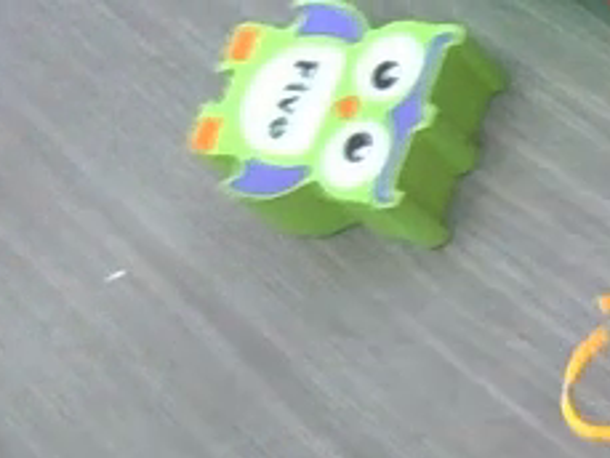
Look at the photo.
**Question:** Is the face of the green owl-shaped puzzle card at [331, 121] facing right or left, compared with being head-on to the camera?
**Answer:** left

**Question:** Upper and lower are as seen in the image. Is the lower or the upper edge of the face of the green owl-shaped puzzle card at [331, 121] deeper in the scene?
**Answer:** the upper edge

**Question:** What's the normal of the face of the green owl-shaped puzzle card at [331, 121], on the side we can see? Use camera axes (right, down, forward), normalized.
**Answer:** [-0.63, -0.45, -0.64]

